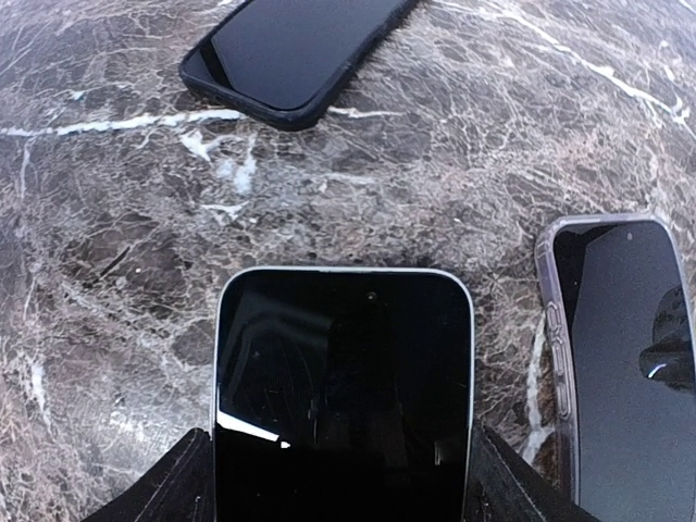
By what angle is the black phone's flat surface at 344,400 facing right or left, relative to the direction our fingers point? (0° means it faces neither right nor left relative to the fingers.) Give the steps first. Normal (right, down, forward): (-0.06, -0.22, -0.97)
Fingers: (-0.02, -0.43, 0.90)
Result: Left by 5 deg
